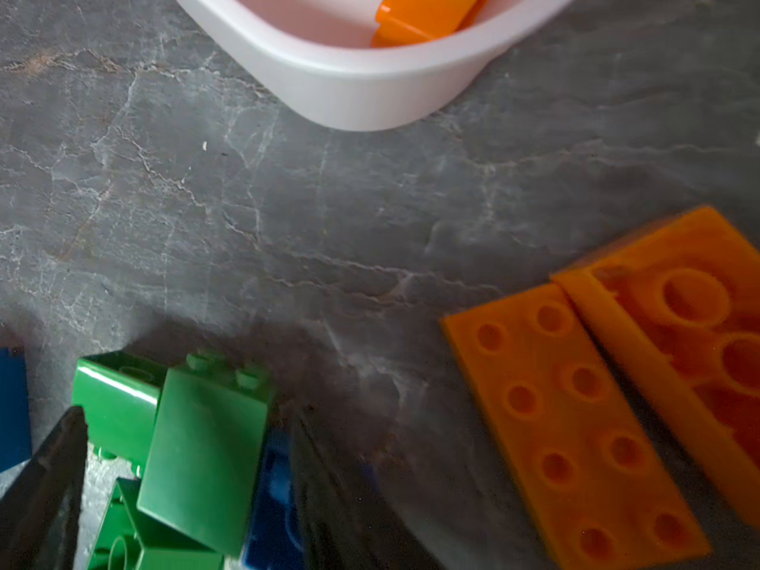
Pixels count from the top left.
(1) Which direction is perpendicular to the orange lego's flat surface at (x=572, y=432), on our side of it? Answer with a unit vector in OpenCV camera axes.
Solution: x=0.07, y=-0.07, z=-1.00
